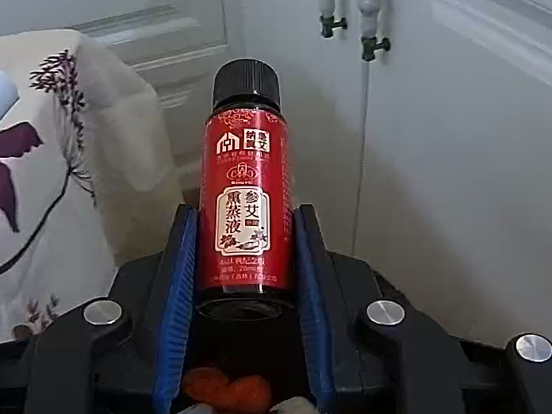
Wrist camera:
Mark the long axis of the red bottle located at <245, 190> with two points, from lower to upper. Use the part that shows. <244, 320> and <247, 59>
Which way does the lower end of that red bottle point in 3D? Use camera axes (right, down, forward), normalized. (0.02, 0.90, -0.44)
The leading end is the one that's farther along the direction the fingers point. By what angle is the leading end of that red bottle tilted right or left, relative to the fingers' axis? 1 deg right
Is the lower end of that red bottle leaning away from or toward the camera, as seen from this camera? toward
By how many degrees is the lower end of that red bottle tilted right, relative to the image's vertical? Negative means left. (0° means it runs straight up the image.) -1
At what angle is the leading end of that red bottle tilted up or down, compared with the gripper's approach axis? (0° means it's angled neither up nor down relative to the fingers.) 36 deg up
